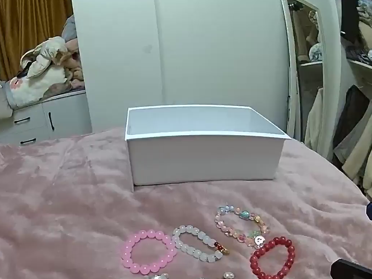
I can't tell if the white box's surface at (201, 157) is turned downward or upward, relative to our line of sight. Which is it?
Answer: down
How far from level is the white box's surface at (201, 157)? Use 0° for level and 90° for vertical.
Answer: 84°
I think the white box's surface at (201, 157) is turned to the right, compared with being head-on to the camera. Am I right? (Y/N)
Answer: Y
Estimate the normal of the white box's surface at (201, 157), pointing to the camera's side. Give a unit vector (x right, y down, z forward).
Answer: (0.18, 0.46, -0.87)
